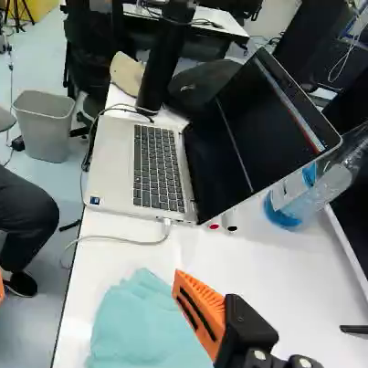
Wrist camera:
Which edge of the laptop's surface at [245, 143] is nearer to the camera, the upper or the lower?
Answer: lower
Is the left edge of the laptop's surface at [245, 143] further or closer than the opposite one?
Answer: further
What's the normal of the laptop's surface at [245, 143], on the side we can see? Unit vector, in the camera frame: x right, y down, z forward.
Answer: (-0.72, -0.40, -0.56)
